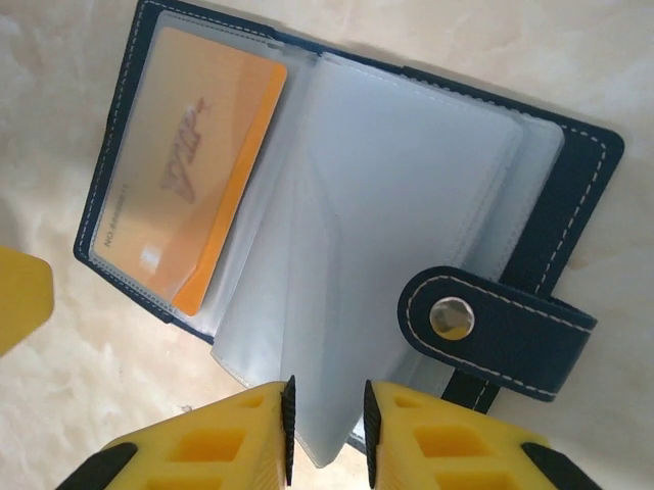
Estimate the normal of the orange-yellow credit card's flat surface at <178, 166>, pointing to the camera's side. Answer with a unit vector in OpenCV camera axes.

[-0.42, 0.01, -0.91]

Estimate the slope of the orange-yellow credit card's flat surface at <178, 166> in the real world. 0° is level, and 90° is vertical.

2 degrees.

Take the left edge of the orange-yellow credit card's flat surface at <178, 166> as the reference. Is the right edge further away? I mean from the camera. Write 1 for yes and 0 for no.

0

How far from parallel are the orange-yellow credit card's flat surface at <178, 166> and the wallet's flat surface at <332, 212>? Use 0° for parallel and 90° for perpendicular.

3 degrees.

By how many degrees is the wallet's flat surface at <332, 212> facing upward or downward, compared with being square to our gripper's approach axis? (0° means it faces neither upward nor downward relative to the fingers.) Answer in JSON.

{"direction": "up", "degrees": 27}

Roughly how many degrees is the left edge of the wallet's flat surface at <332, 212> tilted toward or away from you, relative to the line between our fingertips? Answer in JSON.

{"direction": "away", "degrees": 27}

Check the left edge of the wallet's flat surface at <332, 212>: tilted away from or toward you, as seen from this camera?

Away.

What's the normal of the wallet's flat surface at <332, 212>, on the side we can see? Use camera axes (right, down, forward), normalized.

[-0.45, -0.02, -0.90]

